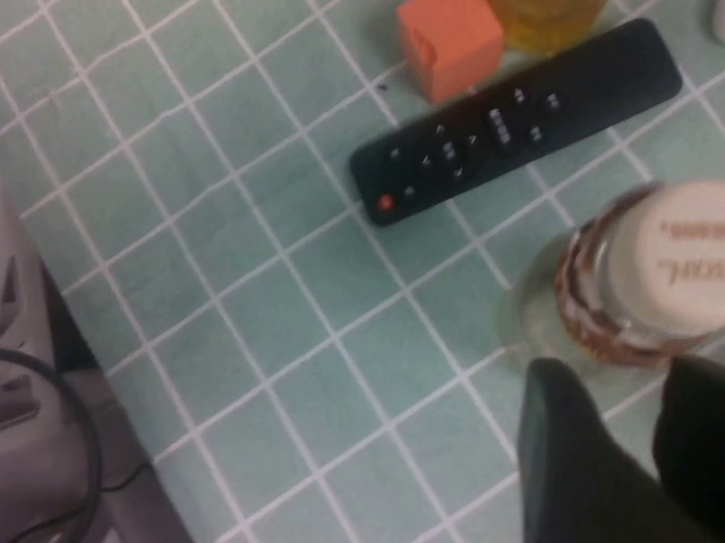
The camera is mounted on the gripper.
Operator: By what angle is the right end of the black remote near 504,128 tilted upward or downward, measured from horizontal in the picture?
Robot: Up by 25 deg.
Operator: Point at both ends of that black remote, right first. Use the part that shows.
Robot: 670,51 and 360,195
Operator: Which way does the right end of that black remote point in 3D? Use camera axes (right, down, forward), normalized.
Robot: [0.91, -0.42, -0.01]
